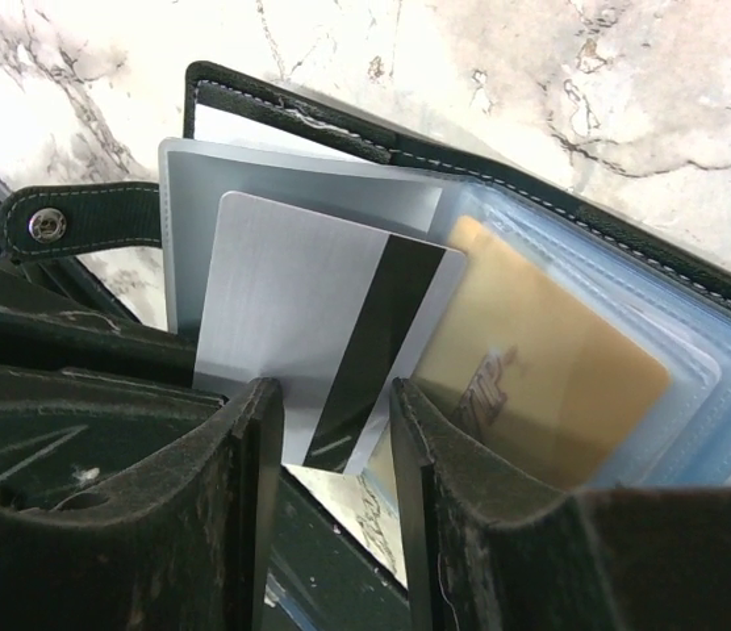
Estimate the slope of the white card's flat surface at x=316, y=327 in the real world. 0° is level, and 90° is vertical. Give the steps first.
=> Normal (right, down, forward): x=0.01, y=0.59, z=-0.81
Up: x=-0.67, y=0.27, z=-0.70
Result: 45°.
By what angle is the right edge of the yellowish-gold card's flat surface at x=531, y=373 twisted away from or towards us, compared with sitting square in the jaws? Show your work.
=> Normal (right, down, forward): x=-0.68, y=0.20, z=-0.70
Line between the fingertips: x=1.00, y=-0.01, z=0.01
Result: Towards by 44°.
